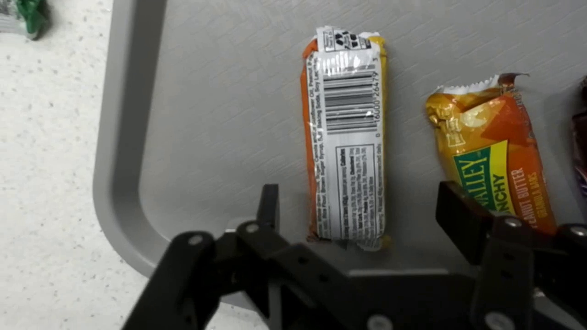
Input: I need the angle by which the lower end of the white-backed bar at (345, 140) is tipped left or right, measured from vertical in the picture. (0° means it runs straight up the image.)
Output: 2° right.
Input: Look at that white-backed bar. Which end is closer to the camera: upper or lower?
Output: Upper.
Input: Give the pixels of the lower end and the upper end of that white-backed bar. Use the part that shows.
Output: (349, 251) and (341, 24)
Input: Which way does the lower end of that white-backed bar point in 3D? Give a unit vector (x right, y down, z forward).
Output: [0.06, 0.98, 0.20]
